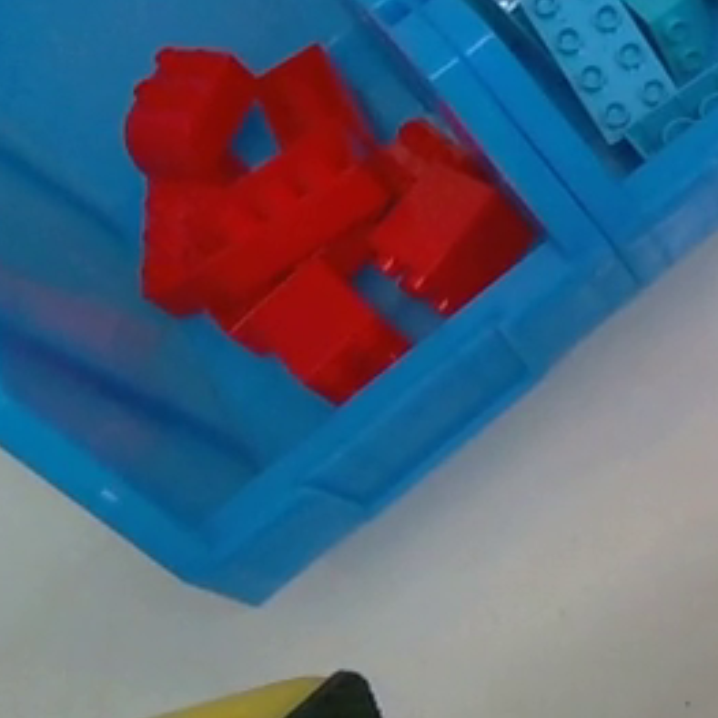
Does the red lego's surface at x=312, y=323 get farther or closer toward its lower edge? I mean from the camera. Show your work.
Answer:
Normal (right, down, forward): [-0.54, -0.37, -0.76]
Result: Closer
